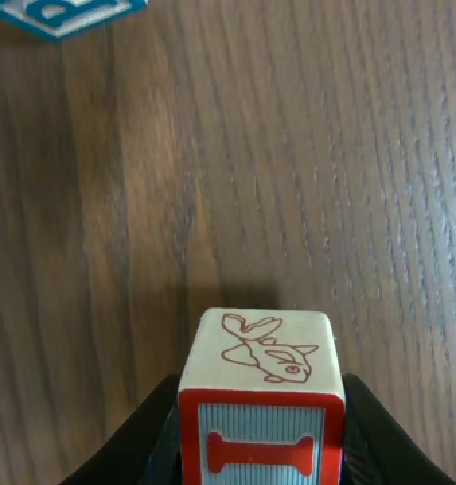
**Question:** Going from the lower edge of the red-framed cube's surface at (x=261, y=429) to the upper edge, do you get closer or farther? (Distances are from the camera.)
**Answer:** closer

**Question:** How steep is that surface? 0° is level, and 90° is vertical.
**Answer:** 10 deg

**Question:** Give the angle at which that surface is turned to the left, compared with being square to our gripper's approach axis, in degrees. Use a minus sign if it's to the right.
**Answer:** 2

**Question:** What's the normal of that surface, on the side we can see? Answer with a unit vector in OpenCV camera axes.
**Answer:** [-0.10, 0.29, -0.95]

